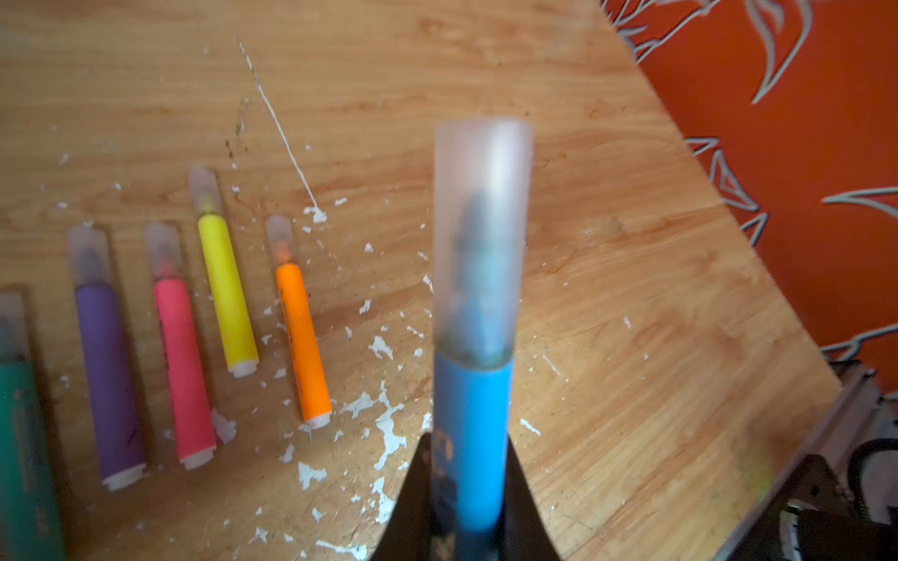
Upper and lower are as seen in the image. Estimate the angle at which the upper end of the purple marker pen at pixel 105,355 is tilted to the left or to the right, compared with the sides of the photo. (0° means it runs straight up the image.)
8 degrees left

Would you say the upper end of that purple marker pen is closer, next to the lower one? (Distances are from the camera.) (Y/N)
N

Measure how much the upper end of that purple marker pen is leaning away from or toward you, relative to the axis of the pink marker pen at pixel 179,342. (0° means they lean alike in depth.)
2 degrees away

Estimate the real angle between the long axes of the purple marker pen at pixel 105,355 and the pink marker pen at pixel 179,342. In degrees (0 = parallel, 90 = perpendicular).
2 degrees

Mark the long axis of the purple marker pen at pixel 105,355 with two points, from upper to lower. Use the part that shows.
87,226 and 124,487

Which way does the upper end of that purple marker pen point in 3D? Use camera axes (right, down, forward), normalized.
(-0.41, -0.89, 0.22)

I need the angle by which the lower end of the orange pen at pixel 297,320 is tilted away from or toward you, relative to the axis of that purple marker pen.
1 degree toward

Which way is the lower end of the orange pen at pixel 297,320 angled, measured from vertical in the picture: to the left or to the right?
Right

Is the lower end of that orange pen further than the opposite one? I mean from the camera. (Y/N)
N

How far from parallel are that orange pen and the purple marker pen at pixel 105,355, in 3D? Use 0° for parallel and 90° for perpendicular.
4 degrees

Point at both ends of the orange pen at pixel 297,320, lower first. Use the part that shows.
320,427 and 275,214

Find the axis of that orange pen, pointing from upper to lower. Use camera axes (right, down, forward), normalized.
(0.35, 0.90, -0.27)

